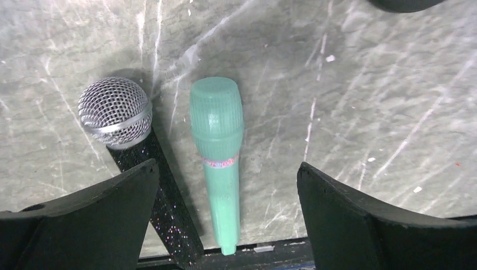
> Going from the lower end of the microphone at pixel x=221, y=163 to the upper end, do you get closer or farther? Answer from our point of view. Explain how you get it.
Ends: upper x=215, y=77; lower x=226, y=255
Axis, lower to upper (right, down, forward): (0.00, -0.81, -0.59)
Result: closer
